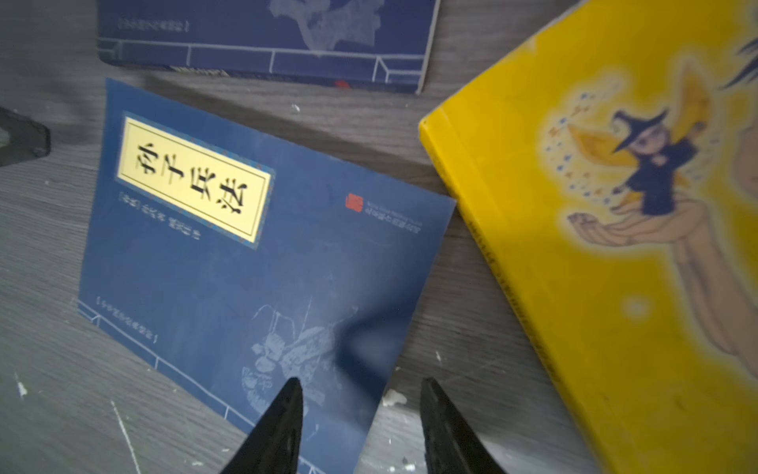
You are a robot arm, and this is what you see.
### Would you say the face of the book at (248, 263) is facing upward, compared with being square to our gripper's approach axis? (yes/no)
Yes

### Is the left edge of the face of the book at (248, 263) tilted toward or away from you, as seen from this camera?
Away

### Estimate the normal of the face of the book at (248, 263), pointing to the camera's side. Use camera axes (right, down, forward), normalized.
[-0.23, 0.05, -0.97]

